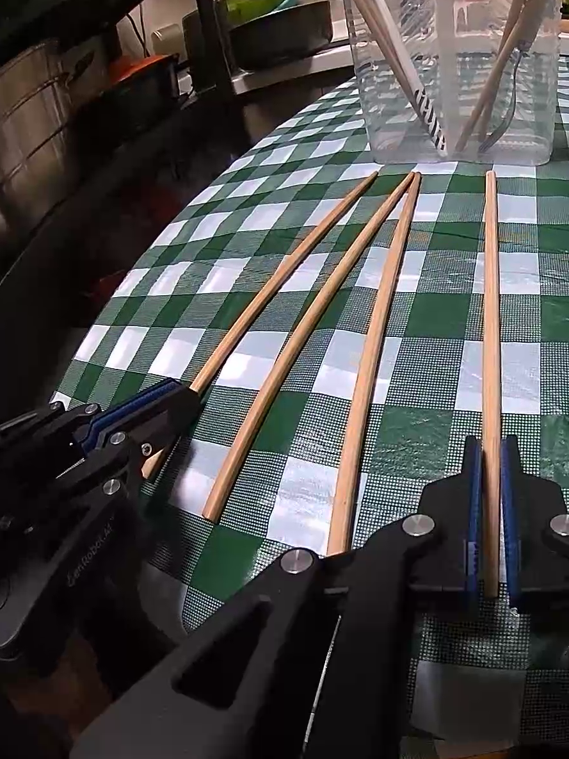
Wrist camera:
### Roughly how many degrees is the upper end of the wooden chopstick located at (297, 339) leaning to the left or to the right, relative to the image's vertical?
30° to the right

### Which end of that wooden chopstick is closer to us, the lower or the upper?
the lower end

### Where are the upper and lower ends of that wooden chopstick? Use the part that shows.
(414, 173) and (209, 520)

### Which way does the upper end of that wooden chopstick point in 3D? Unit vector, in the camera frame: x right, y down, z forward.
[0.46, -0.81, 0.36]

